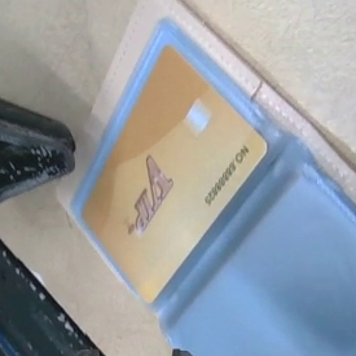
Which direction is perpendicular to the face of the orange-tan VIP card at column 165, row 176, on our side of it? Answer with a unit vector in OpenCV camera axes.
(-0.65, 0.10, -0.76)
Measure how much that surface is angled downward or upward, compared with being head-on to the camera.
8° downward
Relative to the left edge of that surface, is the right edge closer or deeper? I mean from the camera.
Closer
